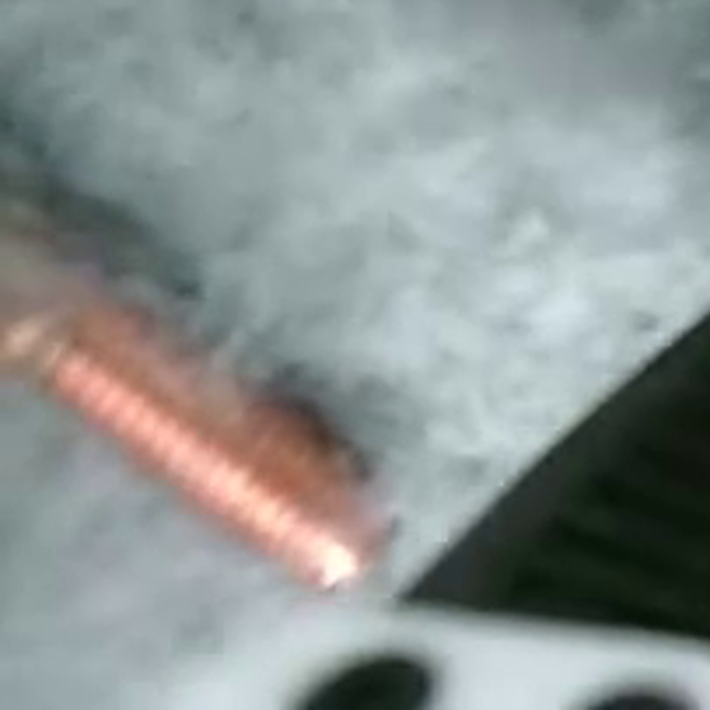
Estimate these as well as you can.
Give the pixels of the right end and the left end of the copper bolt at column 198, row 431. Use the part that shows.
column 379, row 552 and column 9, row 301

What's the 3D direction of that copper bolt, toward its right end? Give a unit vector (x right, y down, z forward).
(0.77, 0.61, 0.17)

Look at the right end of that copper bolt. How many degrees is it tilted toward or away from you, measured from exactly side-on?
8° away.

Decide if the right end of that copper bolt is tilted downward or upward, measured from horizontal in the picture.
Down.

